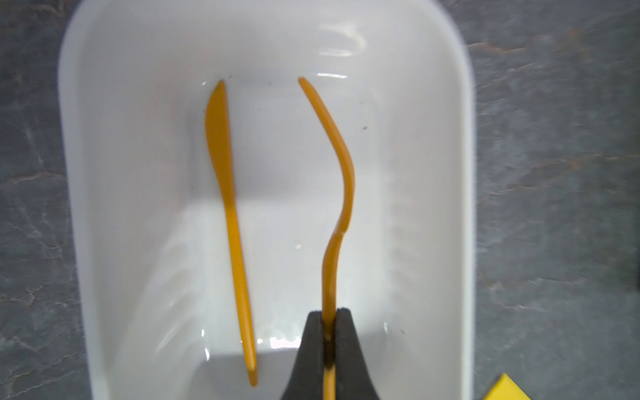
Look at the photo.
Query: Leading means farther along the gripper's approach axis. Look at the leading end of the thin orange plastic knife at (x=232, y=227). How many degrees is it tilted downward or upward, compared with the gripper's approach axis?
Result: Upward by 68°.
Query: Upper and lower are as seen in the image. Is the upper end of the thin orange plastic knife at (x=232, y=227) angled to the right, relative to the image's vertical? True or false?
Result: False.
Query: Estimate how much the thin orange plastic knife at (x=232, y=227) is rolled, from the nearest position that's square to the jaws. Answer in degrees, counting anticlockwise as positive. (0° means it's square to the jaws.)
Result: 7
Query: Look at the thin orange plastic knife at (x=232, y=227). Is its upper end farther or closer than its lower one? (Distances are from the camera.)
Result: Closer.
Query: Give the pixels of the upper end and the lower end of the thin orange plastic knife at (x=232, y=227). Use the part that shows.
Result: (x=211, y=79) and (x=255, y=386)
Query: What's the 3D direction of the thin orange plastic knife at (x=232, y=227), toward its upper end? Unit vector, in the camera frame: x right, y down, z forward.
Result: [-0.12, -0.99, -0.09]
